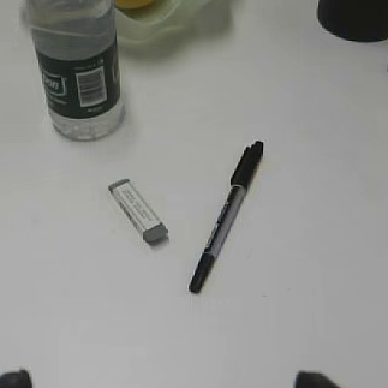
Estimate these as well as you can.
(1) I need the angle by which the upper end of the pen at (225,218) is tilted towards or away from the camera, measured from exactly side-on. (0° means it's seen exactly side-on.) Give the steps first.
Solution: Ends: upper (259,140); lower (193,292)
Axis, lower to upper (right, down, forward): [0.34, -0.72, 0.60]
Result: 37° away from the camera.
